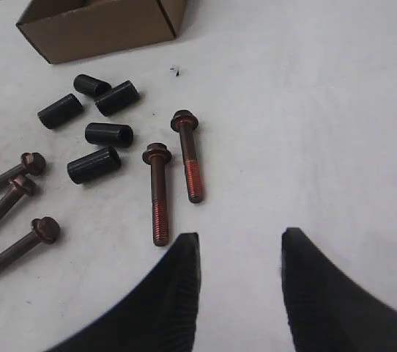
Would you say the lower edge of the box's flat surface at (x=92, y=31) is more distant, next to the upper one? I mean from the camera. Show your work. Normal (right, down, forward): x=-0.12, y=0.82, z=-0.56
Result: Yes.
